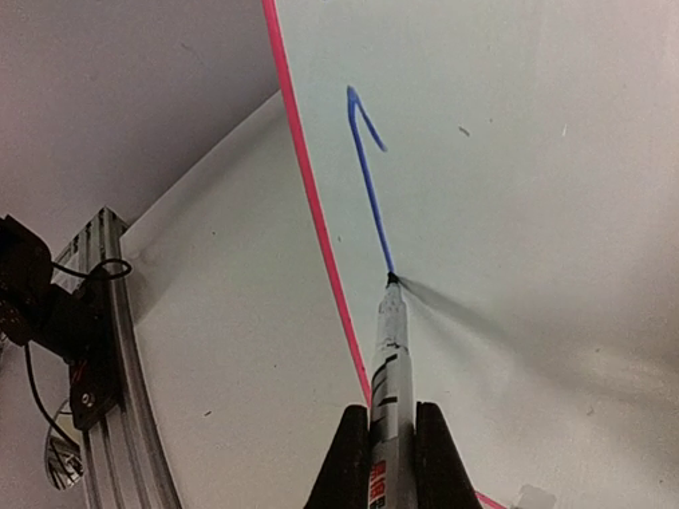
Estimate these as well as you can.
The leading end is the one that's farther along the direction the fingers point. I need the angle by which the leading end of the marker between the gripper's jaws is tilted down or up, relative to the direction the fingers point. 10° down
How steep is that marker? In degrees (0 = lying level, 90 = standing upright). 28°
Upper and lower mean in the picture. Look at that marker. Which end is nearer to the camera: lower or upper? Lower
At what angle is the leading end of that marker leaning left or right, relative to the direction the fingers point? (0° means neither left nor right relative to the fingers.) 0°
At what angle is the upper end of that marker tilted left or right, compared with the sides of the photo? 0°
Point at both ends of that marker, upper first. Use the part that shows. <392, 272> and <392, 508>
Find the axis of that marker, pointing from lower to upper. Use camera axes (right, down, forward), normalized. x=0.11, y=-0.42, z=0.90
